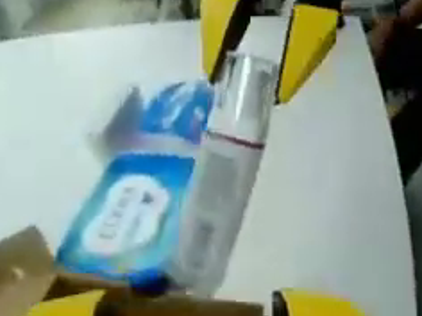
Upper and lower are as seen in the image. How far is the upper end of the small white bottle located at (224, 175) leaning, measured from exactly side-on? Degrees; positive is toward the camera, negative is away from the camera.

12

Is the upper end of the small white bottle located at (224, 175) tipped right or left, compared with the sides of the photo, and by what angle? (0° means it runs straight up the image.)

right by 14°

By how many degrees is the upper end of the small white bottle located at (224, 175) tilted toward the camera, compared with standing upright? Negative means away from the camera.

-32

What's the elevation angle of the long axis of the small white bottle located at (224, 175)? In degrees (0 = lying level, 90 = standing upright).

52°

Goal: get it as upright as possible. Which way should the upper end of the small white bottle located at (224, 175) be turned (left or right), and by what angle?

turn it left by 25°

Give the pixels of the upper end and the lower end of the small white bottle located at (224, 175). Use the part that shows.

(251, 56) and (193, 293)

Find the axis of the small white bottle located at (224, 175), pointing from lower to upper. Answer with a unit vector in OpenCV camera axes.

x=0.23, y=-0.96, z=-0.14

